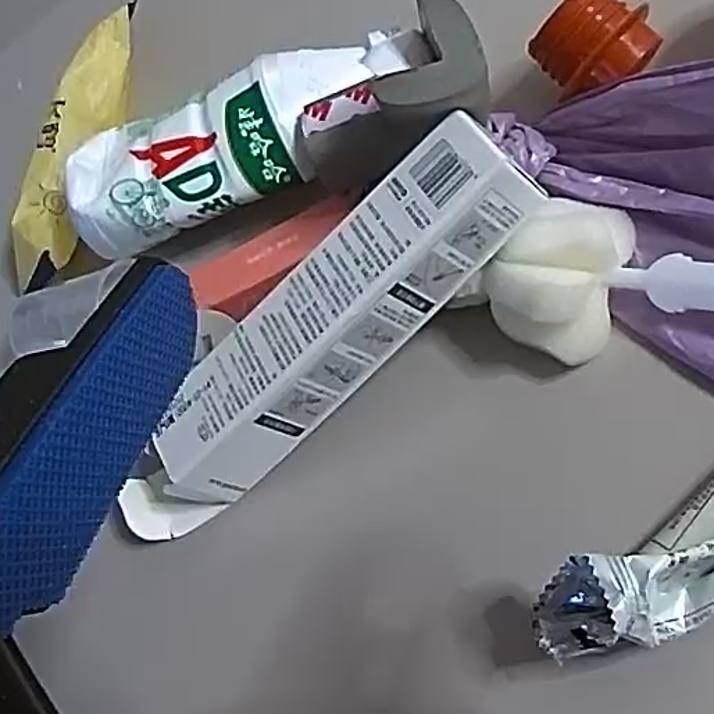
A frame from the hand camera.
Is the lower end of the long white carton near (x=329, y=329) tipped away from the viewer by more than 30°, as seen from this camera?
Nope.
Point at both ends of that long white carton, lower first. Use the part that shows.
(x=156, y=506) and (x=502, y=147)
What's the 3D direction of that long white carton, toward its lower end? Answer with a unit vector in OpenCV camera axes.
[-0.66, 0.68, 0.31]
